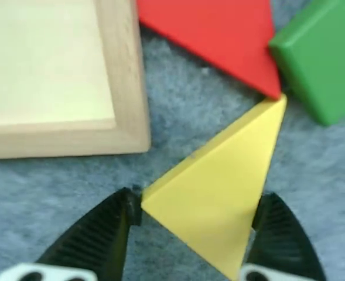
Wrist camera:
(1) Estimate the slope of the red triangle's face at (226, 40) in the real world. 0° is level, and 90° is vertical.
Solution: 7 degrees.
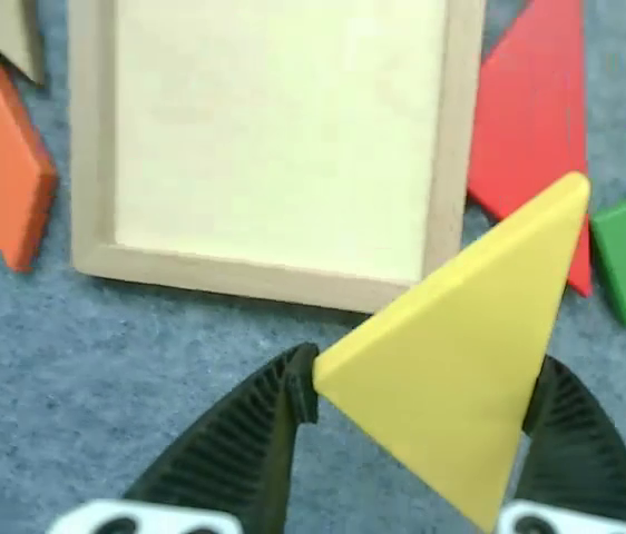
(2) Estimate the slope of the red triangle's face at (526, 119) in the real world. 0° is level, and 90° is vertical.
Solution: 3 degrees.
